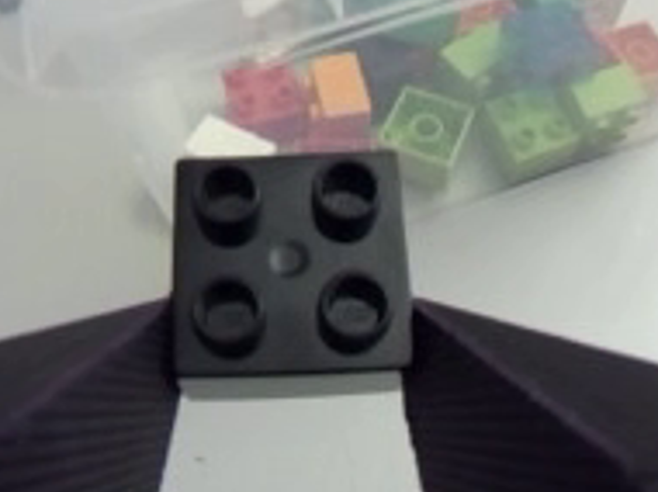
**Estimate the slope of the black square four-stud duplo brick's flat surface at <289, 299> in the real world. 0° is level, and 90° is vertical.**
9 deg

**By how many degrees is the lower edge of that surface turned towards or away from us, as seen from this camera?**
towards by 15 deg

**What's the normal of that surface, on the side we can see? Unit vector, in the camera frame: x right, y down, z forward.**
[0.02, -0.32, -0.95]

